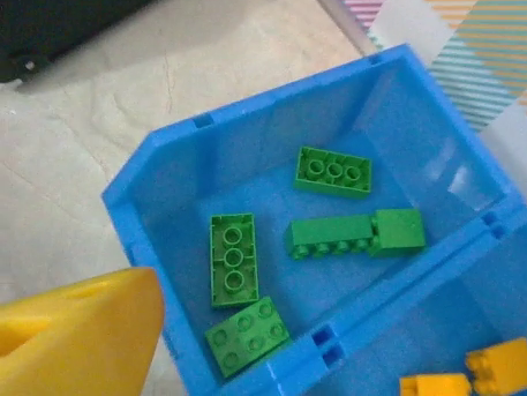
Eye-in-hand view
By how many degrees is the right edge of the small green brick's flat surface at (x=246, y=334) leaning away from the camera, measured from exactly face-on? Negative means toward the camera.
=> 5
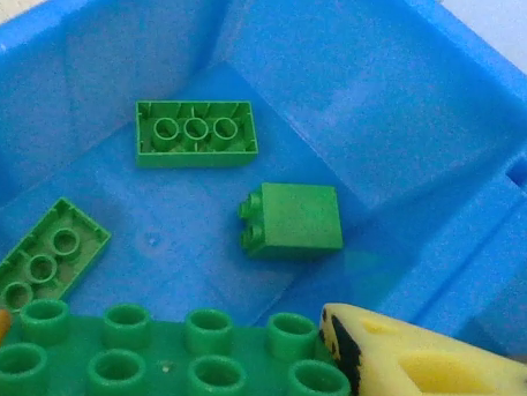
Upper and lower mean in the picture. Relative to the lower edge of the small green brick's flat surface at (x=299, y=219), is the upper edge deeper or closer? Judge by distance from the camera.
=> deeper
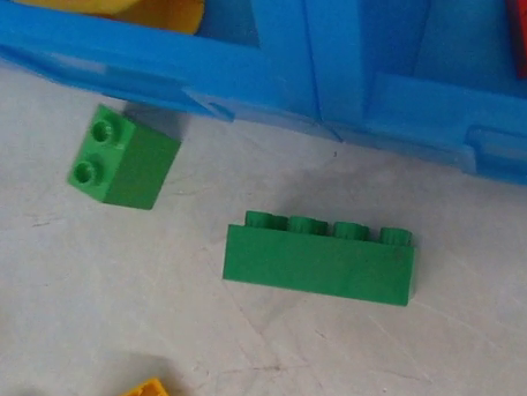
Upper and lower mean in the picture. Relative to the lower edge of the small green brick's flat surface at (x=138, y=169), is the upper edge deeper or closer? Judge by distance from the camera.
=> closer
